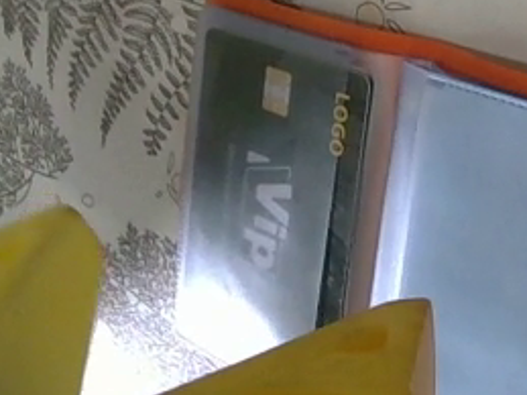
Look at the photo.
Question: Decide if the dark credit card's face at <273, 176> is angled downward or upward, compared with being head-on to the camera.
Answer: Down.

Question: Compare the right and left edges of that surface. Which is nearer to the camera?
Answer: Right.

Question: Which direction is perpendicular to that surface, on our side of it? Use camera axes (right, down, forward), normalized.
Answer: (-0.76, 0.24, -0.61)

